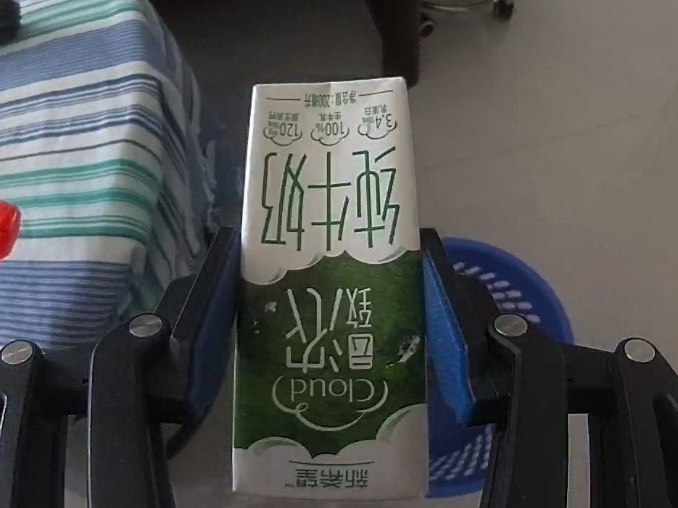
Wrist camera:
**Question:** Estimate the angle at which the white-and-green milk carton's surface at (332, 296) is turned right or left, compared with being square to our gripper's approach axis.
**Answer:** Left by 6°

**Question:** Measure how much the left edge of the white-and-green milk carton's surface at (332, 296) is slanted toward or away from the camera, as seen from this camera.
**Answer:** Away by 3°

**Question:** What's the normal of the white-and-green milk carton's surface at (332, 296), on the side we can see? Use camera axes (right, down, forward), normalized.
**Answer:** x=-0.04, y=-0.23, z=-0.97

